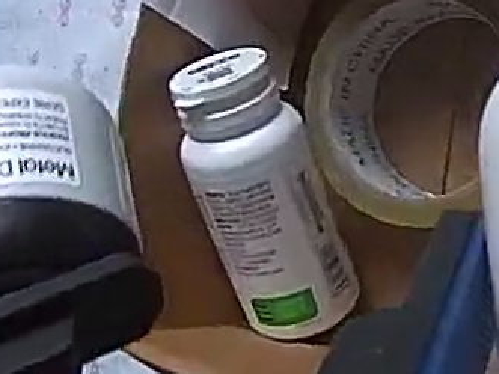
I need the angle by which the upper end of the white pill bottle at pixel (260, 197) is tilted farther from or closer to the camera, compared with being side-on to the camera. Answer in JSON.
{"direction": "closer", "degrees": 19}

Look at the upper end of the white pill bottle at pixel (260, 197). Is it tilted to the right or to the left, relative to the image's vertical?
left

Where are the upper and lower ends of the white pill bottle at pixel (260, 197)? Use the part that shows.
(215, 52) and (314, 339)

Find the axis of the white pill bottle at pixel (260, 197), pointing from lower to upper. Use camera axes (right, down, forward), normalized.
x=-0.30, y=-0.90, z=-0.30

